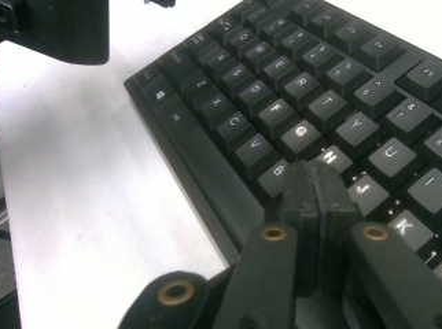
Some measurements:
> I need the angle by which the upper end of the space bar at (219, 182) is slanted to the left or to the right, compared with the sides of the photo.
Left by 34 degrees
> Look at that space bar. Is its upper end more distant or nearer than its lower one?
More distant
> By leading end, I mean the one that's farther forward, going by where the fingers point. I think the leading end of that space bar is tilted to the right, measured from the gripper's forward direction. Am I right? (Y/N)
N
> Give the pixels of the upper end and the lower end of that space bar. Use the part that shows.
(180, 126) and (257, 237)
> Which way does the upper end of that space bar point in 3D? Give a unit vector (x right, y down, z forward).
[-0.45, -0.63, 0.63]
